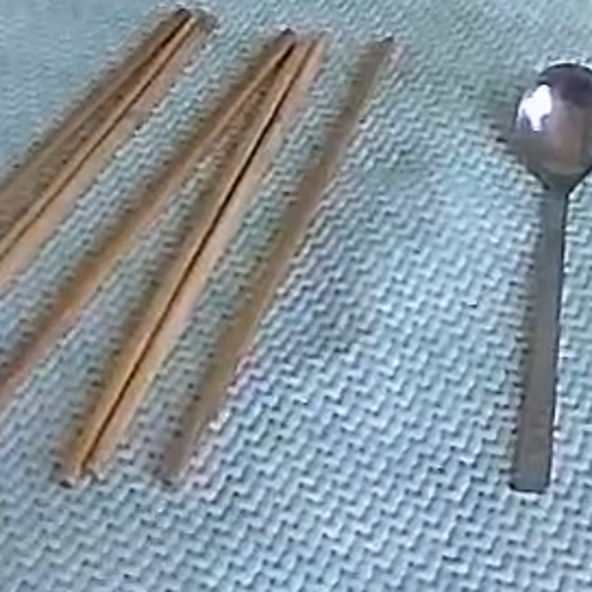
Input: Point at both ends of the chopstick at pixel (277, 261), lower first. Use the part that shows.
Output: (166, 483) and (389, 38)
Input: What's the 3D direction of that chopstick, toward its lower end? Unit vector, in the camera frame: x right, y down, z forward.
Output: (-0.32, 0.67, -0.67)
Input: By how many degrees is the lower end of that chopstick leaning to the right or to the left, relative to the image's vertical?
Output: 27° to the left.
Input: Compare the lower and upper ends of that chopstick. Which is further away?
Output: The upper end.
